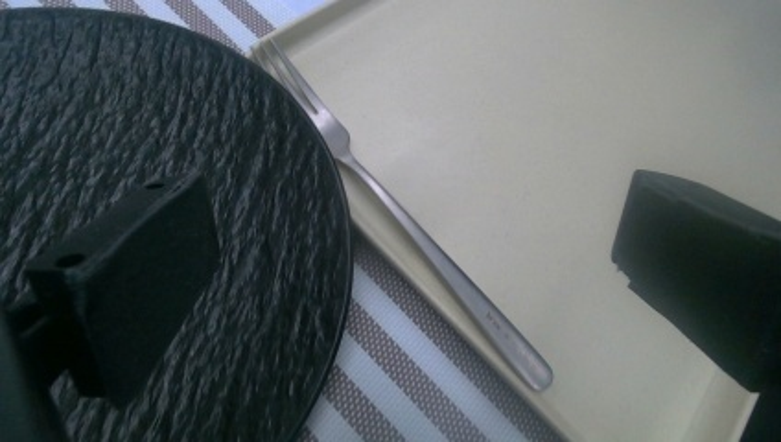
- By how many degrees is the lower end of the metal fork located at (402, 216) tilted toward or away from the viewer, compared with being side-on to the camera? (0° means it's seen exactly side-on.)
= Toward the viewer by 14 degrees
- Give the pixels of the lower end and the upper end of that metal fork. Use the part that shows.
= (546, 387) and (259, 46)
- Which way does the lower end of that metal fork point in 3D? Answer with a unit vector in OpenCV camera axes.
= (0.63, 0.76, -0.19)
